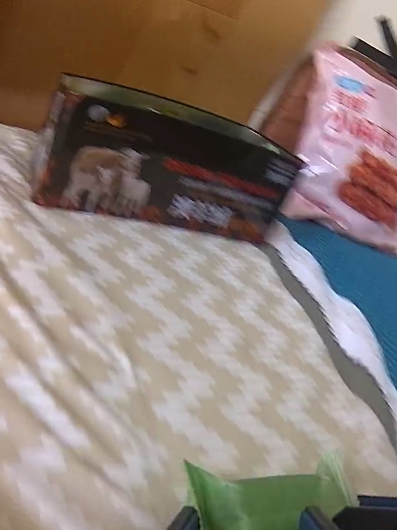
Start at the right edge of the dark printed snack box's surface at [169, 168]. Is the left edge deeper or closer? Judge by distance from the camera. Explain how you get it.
Normal (right, down, forward): [0.35, 0.51, -0.79]
Result: closer
